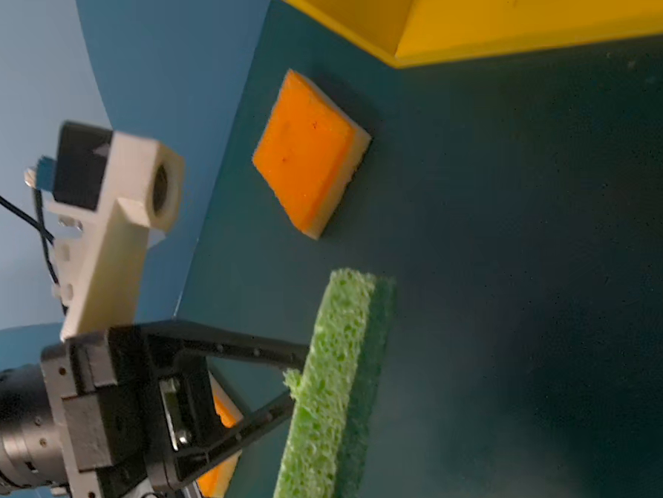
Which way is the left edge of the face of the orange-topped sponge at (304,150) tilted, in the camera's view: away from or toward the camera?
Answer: Away
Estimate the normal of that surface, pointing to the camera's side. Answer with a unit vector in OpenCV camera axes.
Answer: x=-0.77, y=-0.25, z=-0.58
